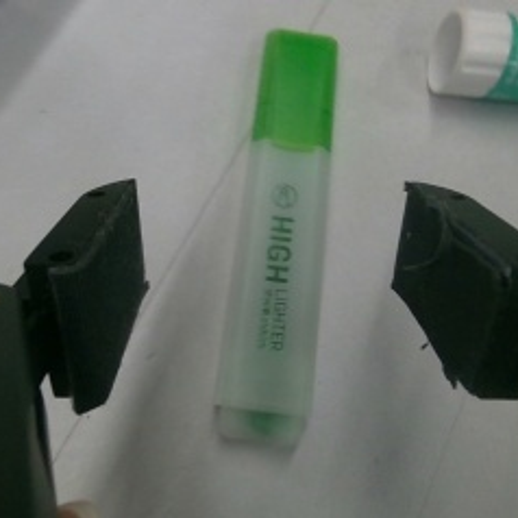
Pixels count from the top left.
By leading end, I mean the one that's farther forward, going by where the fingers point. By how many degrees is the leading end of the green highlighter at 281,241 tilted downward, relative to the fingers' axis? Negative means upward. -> -57
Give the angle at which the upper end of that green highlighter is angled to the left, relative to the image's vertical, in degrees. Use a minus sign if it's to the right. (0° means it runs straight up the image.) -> -7
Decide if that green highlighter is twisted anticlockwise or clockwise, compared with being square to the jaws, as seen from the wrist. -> Clockwise
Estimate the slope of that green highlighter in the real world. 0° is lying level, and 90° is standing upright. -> 0°
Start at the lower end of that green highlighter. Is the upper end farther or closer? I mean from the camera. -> Farther
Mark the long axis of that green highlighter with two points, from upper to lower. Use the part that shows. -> 306,32 and 257,440
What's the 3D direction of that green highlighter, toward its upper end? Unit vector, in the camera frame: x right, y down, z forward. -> (0.13, -0.95, 0.27)
